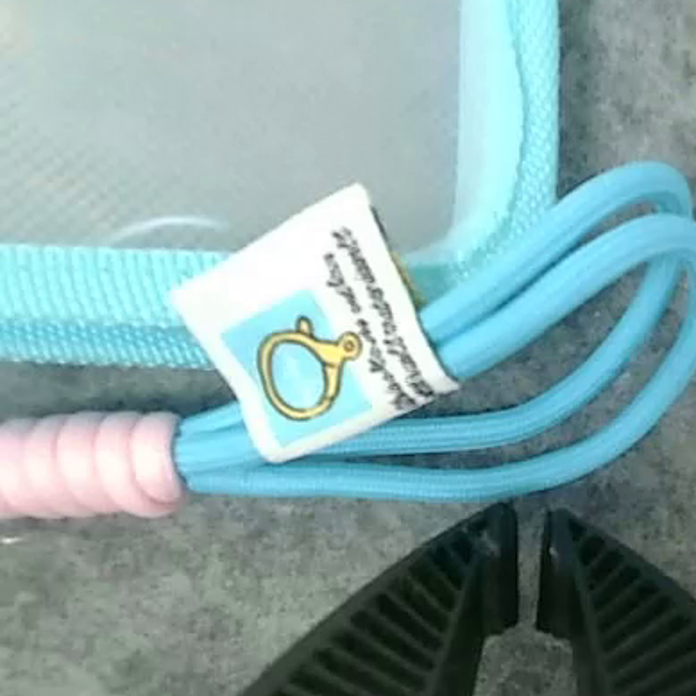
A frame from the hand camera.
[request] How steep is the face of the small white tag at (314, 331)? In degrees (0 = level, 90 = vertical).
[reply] 23°
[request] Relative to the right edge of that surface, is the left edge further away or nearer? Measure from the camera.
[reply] further away
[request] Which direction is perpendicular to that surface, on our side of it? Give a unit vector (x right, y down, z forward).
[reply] (-0.32, 0.20, -0.93)
